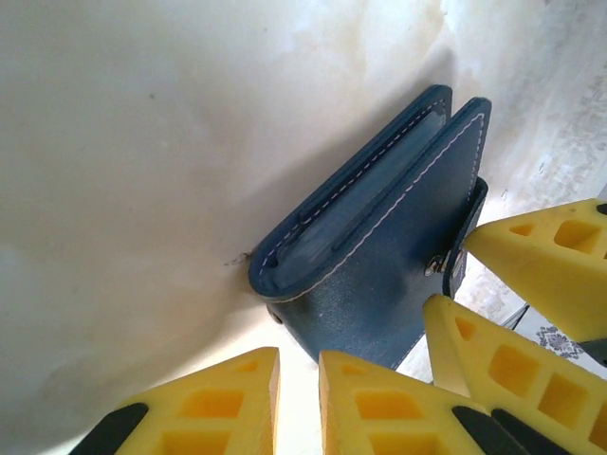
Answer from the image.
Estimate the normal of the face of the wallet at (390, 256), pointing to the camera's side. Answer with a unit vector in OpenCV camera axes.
x=0.66, y=0.46, z=-0.59
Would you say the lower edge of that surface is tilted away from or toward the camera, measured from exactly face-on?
Away
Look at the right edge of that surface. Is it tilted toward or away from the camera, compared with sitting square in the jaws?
Away
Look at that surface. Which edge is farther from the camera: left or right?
Right
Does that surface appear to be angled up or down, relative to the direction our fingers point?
Down
